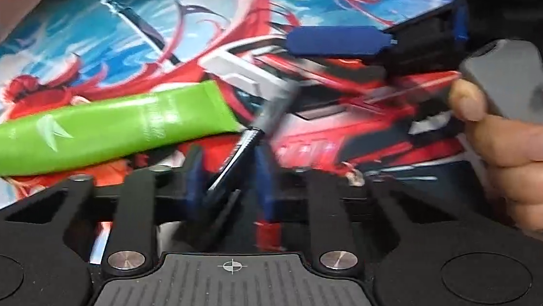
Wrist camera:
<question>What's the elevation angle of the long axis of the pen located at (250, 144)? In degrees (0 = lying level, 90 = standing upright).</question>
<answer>6°.</answer>
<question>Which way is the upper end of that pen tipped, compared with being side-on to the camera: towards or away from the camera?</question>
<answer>Away.</answer>
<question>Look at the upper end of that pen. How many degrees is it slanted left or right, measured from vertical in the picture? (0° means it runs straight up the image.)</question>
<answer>36° right.</answer>
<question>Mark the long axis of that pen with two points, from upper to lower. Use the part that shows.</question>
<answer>(296, 80) and (203, 207)</answer>
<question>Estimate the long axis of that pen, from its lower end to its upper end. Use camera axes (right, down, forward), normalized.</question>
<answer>[0.42, -0.65, 0.63]</answer>
